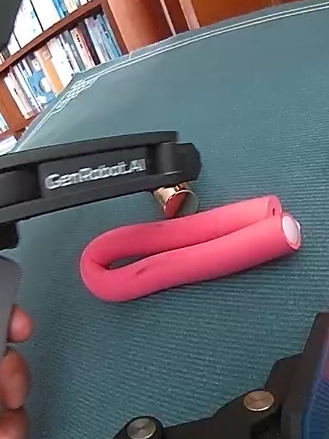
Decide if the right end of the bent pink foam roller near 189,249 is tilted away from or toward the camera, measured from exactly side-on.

Toward the camera.

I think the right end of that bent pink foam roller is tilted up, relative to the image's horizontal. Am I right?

Yes.

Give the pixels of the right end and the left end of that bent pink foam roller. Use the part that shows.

298,220 and 81,280

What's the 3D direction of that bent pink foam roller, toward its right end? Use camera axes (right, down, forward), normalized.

(0.80, -0.25, -0.54)

